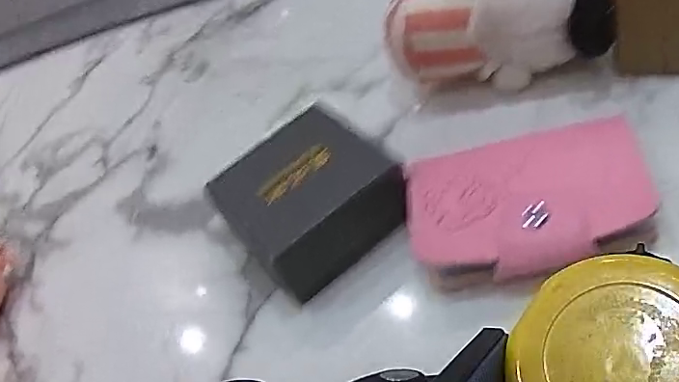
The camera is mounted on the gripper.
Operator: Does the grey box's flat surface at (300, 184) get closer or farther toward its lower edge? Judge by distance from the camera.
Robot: closer
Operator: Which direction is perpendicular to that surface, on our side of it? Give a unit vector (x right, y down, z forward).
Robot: x=-0.32, y=-0.69, z=-0.65
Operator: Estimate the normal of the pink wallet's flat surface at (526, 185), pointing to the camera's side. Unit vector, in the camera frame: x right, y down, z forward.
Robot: x=-0.30, y=-0.71, z=-0.64
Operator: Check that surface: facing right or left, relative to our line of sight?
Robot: left
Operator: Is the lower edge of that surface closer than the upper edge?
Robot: yes
